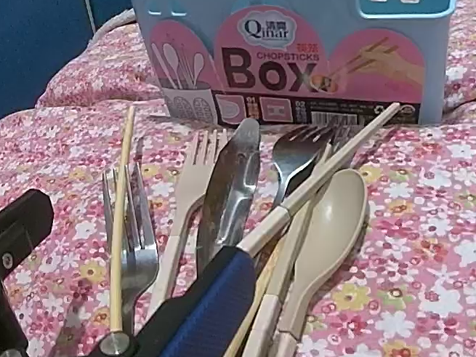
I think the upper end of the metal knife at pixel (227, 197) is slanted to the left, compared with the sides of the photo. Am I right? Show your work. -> Ends: upper (255, 119); lower (204, 275)
Result: no
